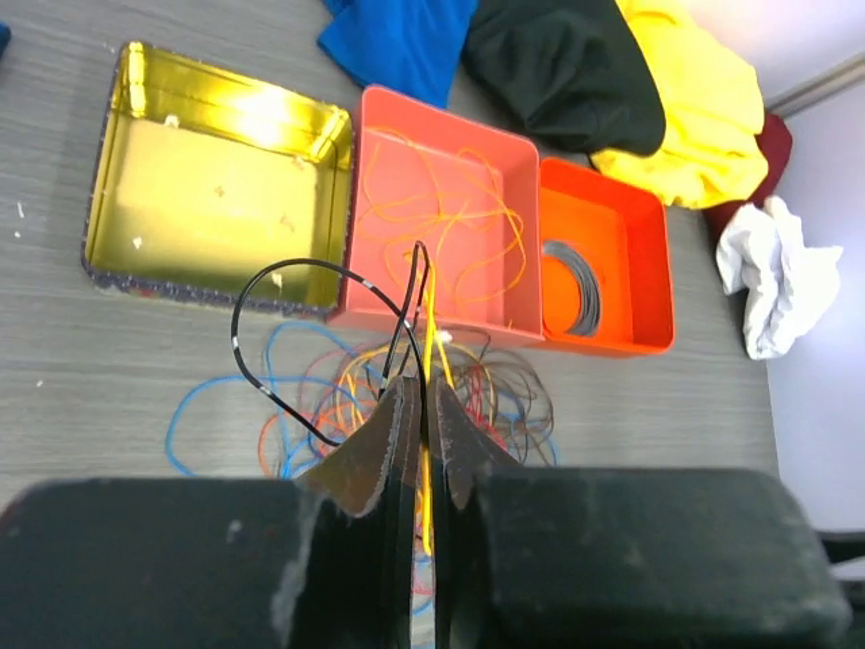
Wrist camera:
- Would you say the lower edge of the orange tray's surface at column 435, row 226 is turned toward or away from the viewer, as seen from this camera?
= toward
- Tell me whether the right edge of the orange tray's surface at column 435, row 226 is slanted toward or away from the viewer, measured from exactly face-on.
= away
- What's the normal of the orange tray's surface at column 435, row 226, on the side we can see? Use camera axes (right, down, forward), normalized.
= (0.48, -0.17, -0.86)
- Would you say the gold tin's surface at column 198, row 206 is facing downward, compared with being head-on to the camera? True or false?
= false
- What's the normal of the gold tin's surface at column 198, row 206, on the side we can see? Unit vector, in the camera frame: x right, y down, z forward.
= (0.47, -0.20, -0.86)
